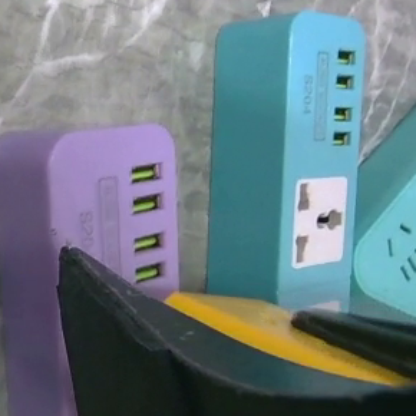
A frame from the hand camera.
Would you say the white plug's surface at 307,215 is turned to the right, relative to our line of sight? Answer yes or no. Yes.
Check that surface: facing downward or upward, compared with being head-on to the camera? Down.
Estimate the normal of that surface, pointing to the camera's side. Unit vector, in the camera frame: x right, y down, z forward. x=0.77, y=0.10, z=-0.63
